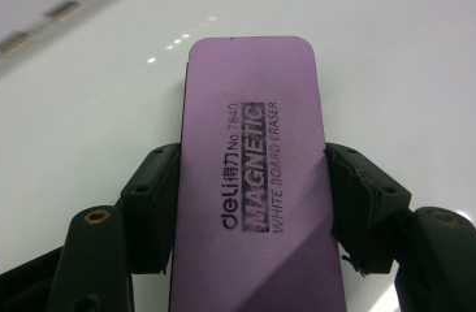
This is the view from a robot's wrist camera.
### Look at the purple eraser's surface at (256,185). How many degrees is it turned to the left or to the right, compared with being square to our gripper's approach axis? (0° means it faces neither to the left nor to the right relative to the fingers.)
Left by 3 degrees.

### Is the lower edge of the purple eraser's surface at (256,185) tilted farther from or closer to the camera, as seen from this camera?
Closer.

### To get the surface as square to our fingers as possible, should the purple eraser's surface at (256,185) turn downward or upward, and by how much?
Turn it down by 38 degrees.

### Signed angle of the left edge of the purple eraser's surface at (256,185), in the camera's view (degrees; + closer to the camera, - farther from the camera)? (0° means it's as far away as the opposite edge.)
4

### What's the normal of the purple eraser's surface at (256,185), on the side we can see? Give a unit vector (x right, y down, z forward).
(0.01, -0.35, -0.94)

